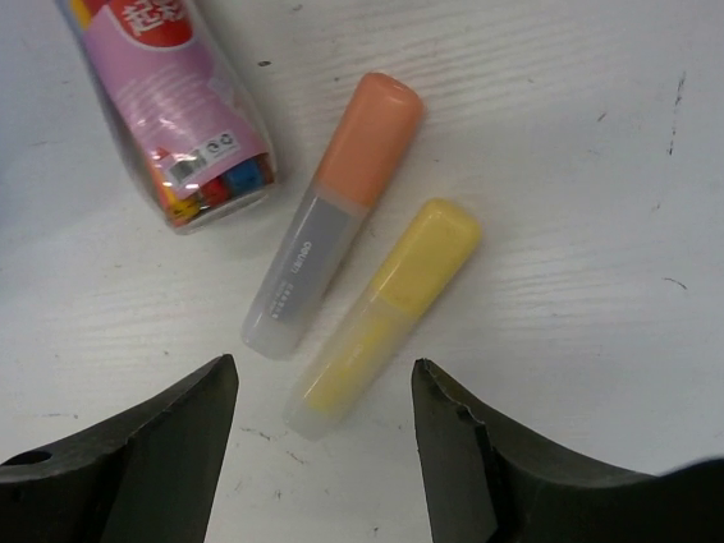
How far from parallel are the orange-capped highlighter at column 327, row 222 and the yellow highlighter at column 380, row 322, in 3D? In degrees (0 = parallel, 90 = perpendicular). 3 degrees
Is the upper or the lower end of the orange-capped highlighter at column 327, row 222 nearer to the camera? upper
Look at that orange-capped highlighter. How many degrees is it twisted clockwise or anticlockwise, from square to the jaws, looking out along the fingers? clockwise by 29 degrees
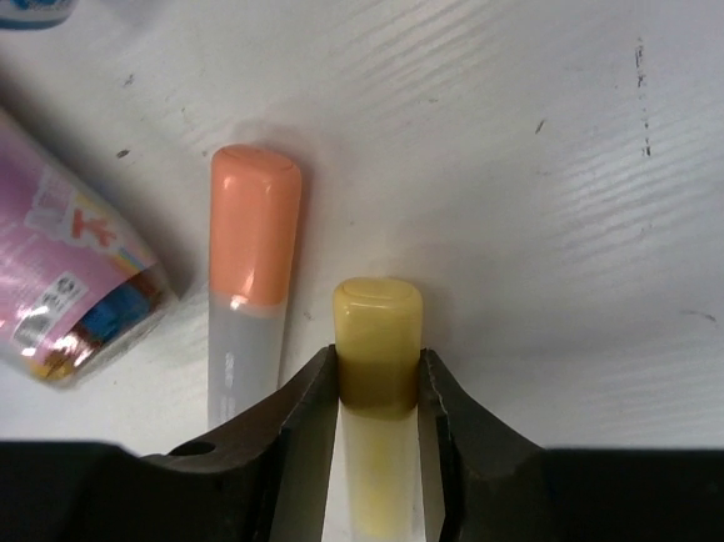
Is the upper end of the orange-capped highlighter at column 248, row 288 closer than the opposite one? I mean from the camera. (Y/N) Y
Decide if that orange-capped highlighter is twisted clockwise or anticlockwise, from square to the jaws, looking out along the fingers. clockwise
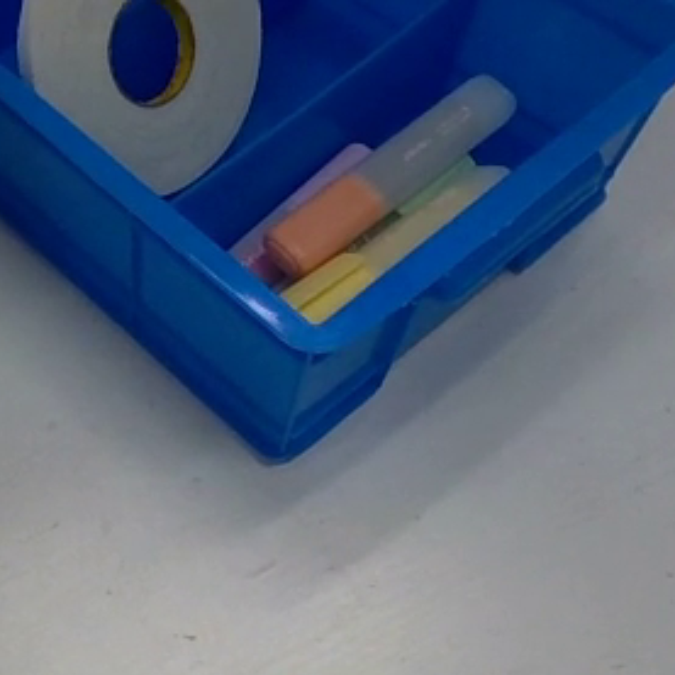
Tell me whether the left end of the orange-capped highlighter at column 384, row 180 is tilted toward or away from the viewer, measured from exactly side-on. toward
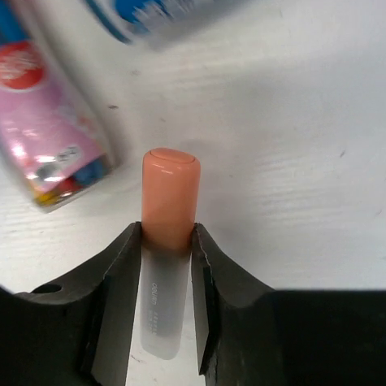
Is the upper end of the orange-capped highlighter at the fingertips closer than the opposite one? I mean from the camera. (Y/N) Y
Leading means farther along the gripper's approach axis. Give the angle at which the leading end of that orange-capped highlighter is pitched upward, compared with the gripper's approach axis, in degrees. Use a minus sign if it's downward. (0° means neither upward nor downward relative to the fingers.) 65
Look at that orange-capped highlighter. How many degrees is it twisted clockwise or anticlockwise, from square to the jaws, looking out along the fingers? clockwise by 4 degrees
